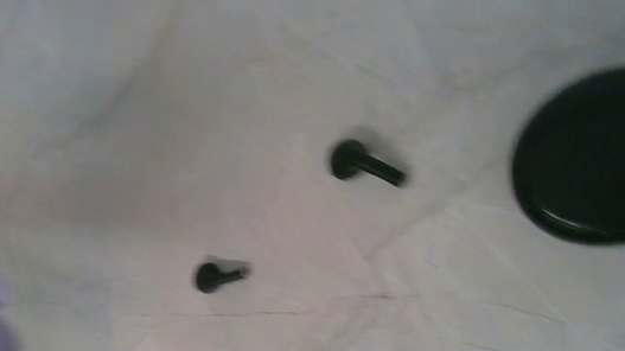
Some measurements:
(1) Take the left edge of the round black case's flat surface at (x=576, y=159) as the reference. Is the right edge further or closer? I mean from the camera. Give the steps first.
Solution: Normal (right, down, forward): x=-0.59, y=-0.10, z=-0.80
Result: Closer
